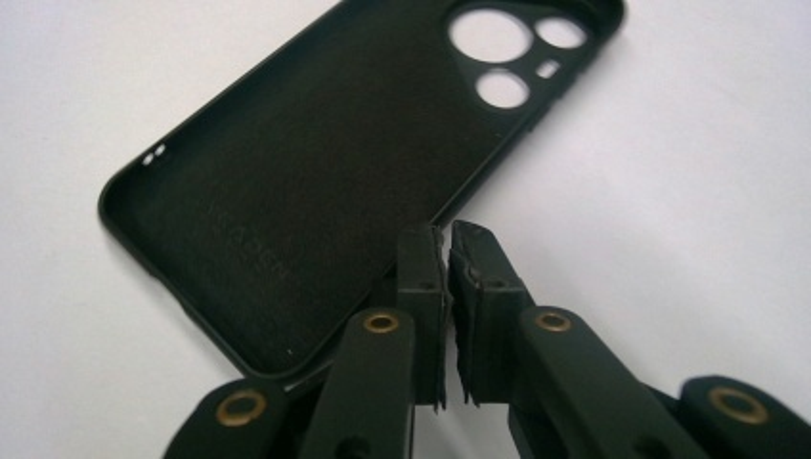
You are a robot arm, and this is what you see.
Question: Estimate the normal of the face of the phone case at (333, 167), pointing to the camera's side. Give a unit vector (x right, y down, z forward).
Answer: [0.04, -0.39, -0.92]

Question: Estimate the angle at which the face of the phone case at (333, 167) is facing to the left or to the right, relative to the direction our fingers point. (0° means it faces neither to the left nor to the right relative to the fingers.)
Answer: To the right by 2 deg

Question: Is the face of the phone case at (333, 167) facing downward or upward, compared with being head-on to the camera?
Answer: Upward

